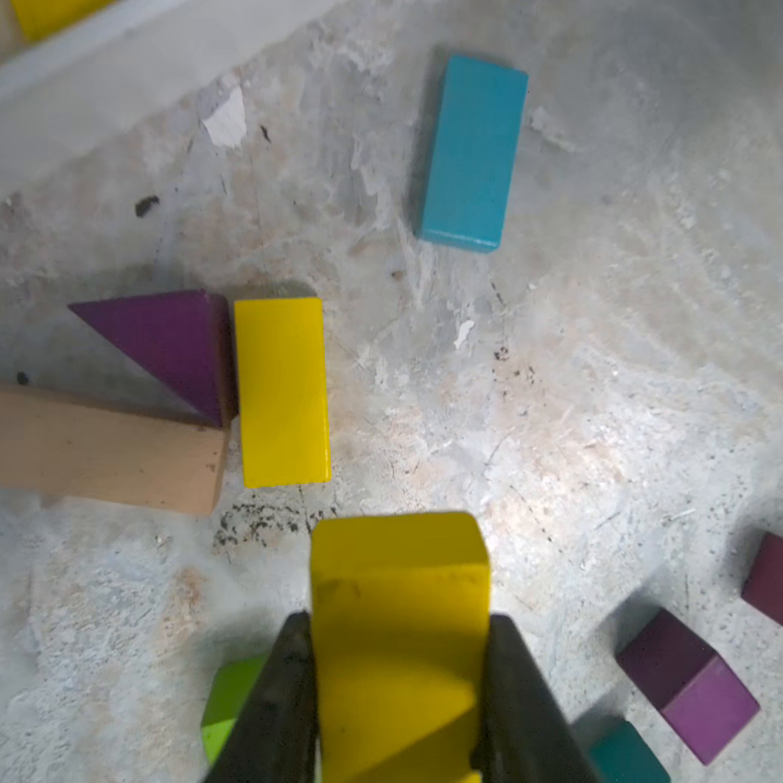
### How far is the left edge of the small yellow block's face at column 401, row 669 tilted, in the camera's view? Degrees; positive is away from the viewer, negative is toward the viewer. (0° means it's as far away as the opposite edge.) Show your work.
Normal (right, down, forward): (0.07, 0.23, -0.97)
Result: -6

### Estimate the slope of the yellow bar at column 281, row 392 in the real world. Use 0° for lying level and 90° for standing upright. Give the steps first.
Ends: upper column 275, row 299; lower column 288, row 486
Axis, lower to upper (right, down, forward): (-0.06, -0.99, -0.14)
Up: (0.10, 0.13, -0.99)
Result: 0°.

